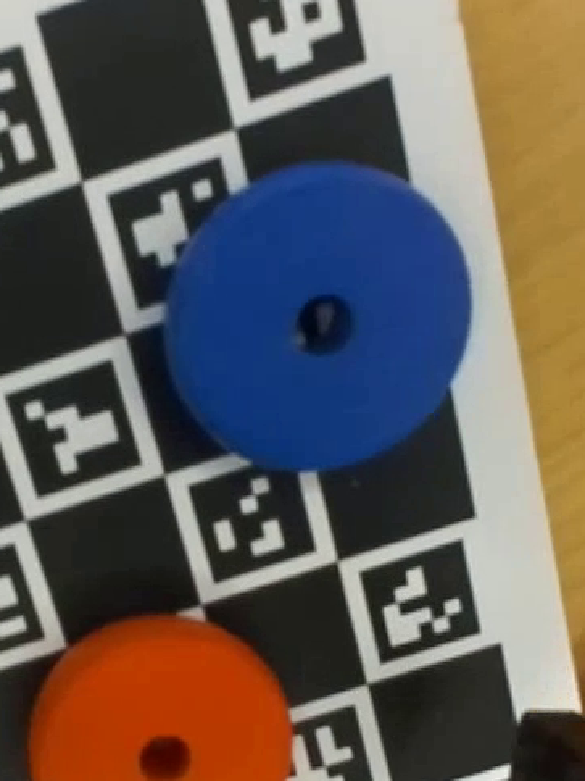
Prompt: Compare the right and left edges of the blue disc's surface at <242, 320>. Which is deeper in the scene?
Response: the right edge

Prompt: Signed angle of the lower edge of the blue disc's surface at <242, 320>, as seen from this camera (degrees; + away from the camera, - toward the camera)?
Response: 5

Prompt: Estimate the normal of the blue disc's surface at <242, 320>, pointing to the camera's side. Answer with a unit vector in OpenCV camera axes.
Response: (0.25, 0.14, -0.96)

